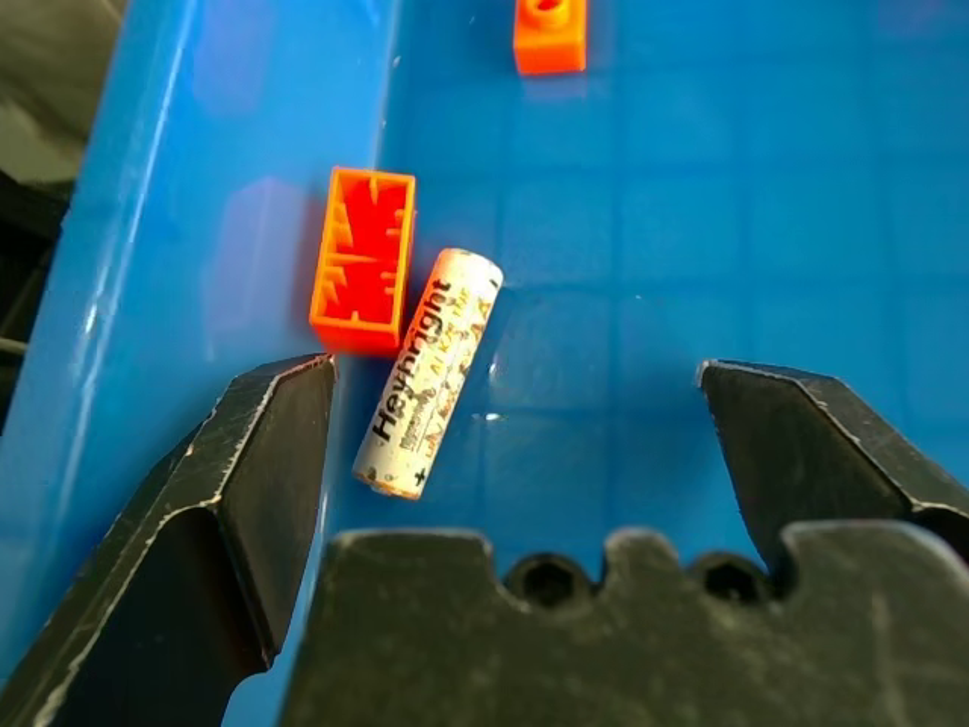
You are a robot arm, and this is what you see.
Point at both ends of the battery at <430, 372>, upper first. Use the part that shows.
<473, 253> and <386, 494>
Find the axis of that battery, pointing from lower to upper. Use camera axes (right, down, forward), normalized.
(0.33, -0.94, 0.14)
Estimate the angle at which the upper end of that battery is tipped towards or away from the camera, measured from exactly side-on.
Away from the camera by 5°.
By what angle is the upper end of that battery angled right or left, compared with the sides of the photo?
Right by 20°.
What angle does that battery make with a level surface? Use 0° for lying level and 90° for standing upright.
5°.
